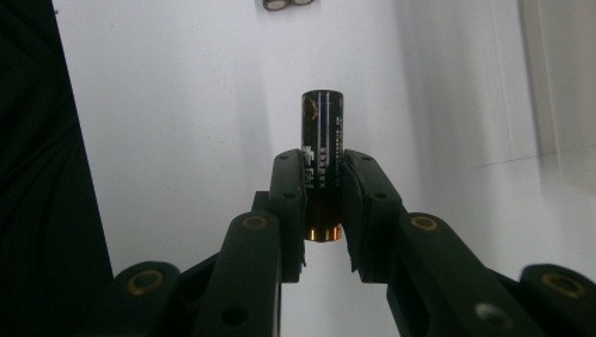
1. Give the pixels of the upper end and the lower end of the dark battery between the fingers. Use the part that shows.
column 322, row 90 and column 325, row 240
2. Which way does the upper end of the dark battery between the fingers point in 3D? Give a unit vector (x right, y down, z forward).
(-0.02, -1.00, -0.08)
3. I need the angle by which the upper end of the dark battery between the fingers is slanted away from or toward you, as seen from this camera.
4° toward
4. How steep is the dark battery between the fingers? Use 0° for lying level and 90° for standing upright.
1°
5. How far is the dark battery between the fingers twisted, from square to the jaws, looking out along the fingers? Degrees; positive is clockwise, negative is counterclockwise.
-2
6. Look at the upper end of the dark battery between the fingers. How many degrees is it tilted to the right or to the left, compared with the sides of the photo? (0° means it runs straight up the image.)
1° left
